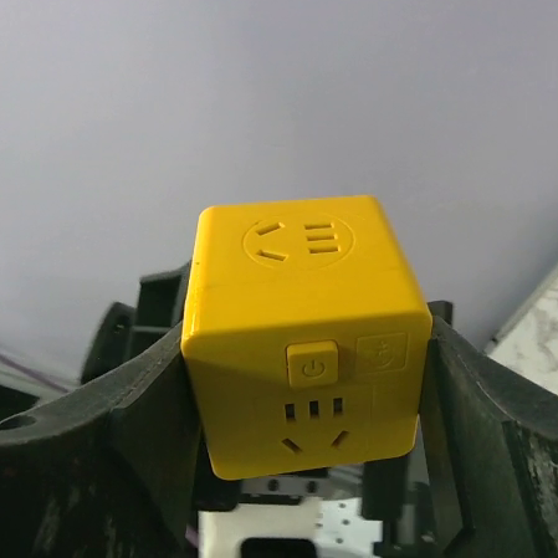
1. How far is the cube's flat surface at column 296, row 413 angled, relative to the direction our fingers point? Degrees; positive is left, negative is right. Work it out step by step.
Normal (right, down, forward): x=0.05, y=0.57, z=-0.82
Fingers: x=0.08, y=-0.78, z=0.62
Result: -9
